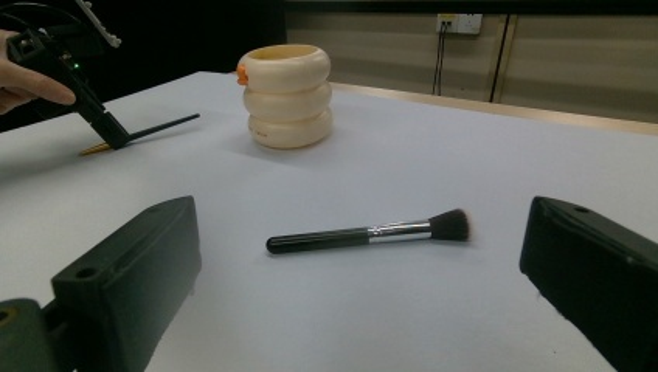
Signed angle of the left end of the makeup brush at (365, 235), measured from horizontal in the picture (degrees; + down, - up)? 6
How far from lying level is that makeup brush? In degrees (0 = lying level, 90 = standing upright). 2 degrees
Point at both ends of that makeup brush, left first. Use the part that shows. (267, 245) and (468, 224)
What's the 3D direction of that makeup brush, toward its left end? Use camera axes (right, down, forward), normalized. x=-0.99, y=0.10, z=-0.02
